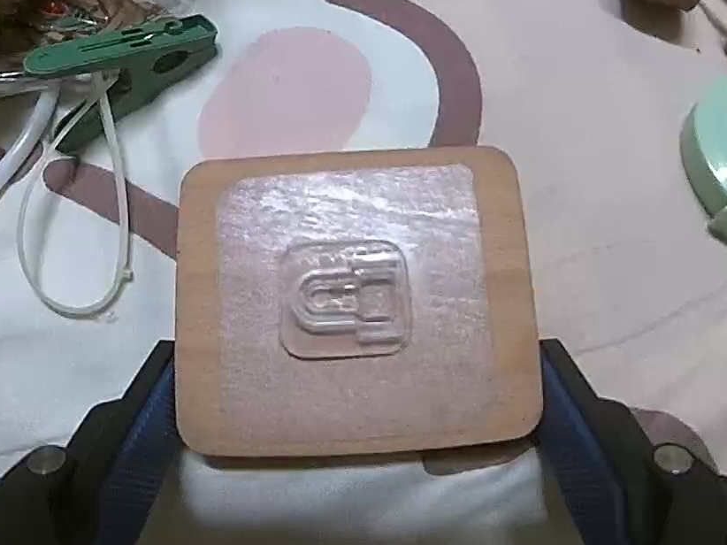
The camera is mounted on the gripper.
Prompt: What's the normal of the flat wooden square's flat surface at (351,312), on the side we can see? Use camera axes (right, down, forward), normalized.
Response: (0.00, -0.23, -0.97)

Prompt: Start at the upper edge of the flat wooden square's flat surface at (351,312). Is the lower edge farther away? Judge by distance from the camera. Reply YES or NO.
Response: NO

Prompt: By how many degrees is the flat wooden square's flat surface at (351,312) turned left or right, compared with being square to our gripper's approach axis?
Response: 2 degrees left

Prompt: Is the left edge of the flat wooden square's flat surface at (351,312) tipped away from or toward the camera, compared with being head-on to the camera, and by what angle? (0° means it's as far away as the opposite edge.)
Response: 1 degree away from the camera

